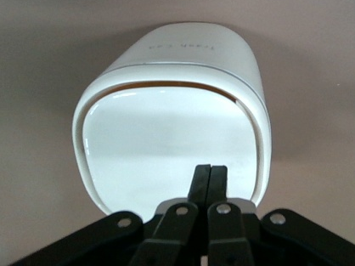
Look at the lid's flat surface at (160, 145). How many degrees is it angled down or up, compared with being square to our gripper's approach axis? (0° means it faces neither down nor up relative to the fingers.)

down by 15 degrees

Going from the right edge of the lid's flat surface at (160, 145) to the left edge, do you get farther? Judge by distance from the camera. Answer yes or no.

yes

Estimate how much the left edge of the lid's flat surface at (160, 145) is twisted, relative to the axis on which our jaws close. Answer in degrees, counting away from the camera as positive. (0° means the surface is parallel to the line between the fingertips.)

1

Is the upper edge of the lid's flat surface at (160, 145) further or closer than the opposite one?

closer

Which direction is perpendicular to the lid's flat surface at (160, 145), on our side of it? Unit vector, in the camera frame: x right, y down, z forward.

(-0.16, 0.57, -0.81)

